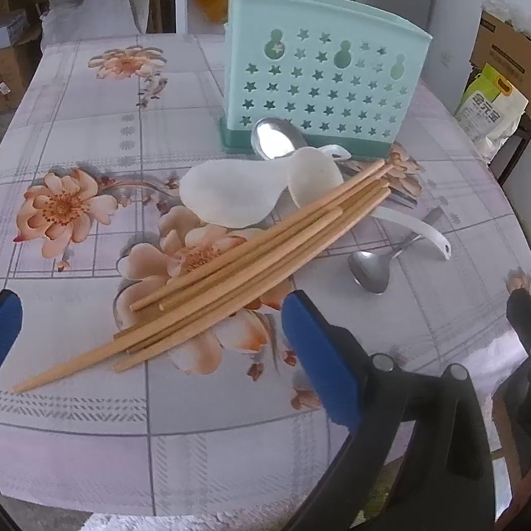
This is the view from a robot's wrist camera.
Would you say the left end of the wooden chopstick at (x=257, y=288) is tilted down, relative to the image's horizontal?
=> yes
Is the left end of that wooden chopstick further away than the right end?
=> no
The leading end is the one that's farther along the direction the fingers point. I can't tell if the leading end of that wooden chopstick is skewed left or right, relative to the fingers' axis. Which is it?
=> right
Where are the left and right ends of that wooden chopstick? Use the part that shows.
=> (x=113, y=370) and (x=387, y=186)
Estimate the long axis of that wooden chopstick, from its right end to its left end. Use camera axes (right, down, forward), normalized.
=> x=-0.76, y=0.49, z=-0.44
